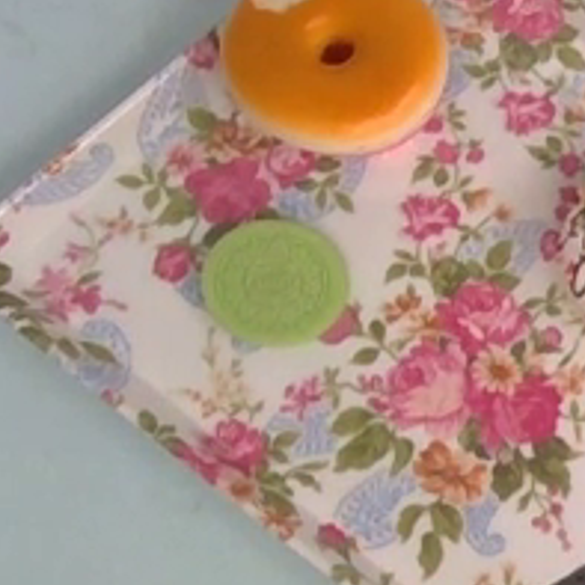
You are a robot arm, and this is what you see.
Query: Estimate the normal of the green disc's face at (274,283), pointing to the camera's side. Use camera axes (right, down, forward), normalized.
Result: [-0.22, -0.18, -0.96]
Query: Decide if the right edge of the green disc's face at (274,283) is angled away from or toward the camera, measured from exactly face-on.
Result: toward
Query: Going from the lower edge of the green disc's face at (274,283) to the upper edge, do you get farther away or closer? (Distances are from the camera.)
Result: farther away
